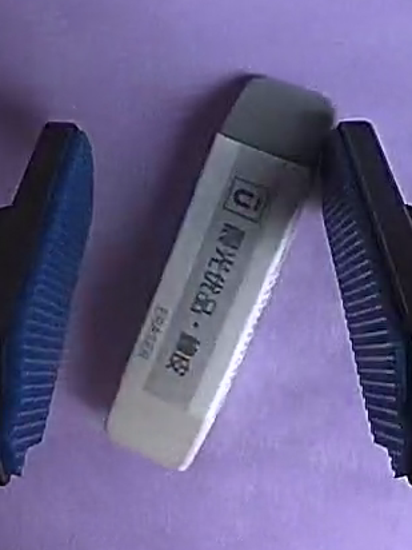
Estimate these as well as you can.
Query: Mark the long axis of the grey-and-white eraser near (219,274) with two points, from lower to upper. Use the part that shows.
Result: (151,463) and (283,82)
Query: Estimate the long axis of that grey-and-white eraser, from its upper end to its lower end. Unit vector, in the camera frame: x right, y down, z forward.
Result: [-0.31, 0.92, 0.24]
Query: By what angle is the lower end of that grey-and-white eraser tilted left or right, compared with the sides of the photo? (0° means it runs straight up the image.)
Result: 19 degrees left
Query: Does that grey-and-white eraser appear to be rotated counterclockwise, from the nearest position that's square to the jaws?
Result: no
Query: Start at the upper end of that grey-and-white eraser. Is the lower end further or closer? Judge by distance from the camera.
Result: further
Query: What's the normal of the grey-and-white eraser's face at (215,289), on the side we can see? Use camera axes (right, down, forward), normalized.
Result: [-0.21, 0.19, -0.96]
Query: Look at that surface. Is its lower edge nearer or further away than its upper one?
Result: further away
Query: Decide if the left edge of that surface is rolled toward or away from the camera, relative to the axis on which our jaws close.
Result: away from the camera
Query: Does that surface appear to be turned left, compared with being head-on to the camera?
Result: yes
